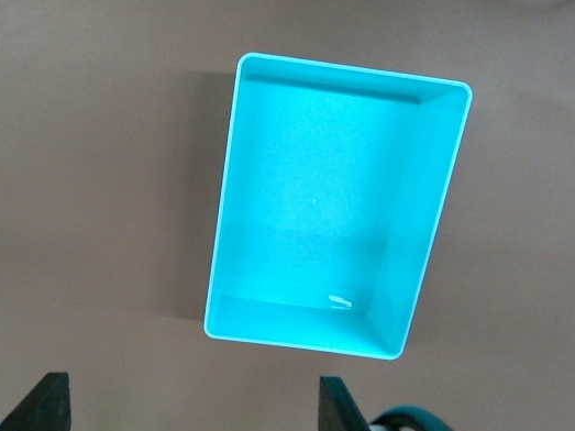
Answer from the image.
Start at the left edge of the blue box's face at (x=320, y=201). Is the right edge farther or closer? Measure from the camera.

farther

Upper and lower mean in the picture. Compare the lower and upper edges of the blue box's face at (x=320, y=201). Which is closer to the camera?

upper

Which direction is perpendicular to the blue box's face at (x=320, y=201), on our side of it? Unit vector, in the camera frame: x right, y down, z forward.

[0.11, 0.24, -0.96]

